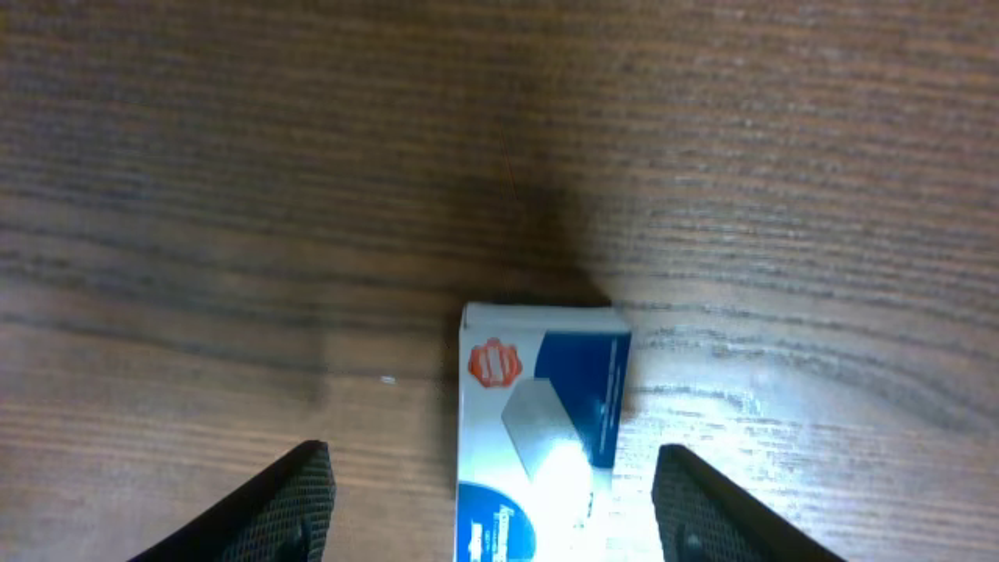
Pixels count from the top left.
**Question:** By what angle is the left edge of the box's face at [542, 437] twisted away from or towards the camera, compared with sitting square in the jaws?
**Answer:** 0°

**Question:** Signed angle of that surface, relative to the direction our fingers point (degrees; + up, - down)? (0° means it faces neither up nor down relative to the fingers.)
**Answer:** 9

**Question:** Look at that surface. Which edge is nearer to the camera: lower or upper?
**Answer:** upper

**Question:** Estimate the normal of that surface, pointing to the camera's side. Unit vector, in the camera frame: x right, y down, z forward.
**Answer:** x=0.01, y=0.28, z=-0.96

